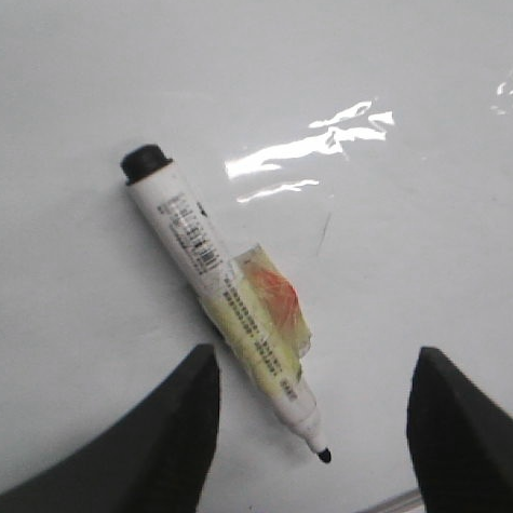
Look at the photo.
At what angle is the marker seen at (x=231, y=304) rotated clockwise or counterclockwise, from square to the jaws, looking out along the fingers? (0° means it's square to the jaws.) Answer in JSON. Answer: {"direction": "CCW", "degrees": 30}
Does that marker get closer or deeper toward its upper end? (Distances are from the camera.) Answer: Closer
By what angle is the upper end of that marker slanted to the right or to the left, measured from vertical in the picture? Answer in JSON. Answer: {"direction": "left", "degrees": 33}
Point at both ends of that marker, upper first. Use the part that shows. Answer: (x=132, y=152) and (x=332, y=459)
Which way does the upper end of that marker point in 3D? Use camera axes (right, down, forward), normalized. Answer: (-0.49, -0.81, -0.31)
